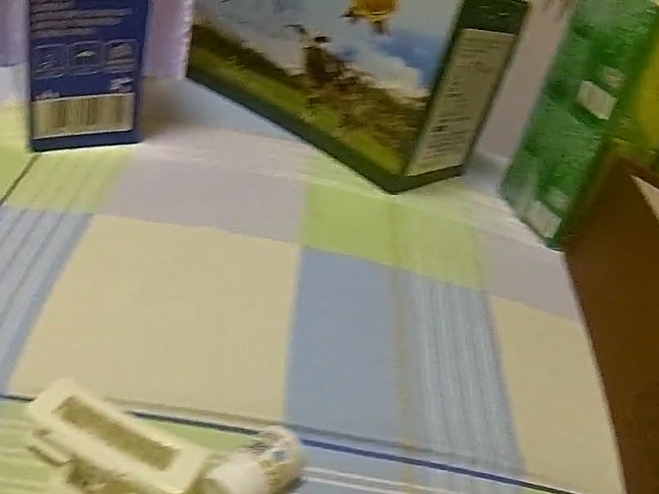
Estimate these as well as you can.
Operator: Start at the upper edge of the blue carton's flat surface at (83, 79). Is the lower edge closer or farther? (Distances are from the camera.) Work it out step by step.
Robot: Normal (right, down, forward): (0.39, 0.60, -0.70)
Result: farther
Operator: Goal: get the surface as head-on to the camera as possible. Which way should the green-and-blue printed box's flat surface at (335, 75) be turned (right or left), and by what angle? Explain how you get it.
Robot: Normal (right, down, forward): (-0.64, 0.29, -0.71)
Result: turn it right by 39°
